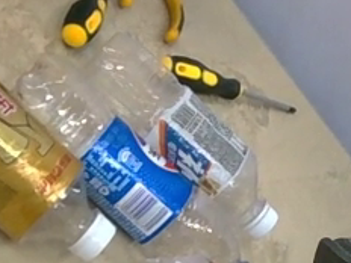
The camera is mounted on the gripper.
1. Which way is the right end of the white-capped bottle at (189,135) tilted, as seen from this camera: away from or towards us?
away
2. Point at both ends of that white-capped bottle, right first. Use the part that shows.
(278,223) and (100,46)
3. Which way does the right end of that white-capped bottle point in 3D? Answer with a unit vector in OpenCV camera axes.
x=0.70, y=0.70, z=0.13
